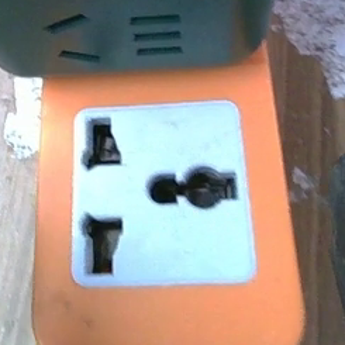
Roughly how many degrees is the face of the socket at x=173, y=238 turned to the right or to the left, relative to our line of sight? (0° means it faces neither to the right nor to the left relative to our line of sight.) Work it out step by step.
Normal (right, down, forward): (-0.04, -0.15, -0.99)
Result: to the left by 2°
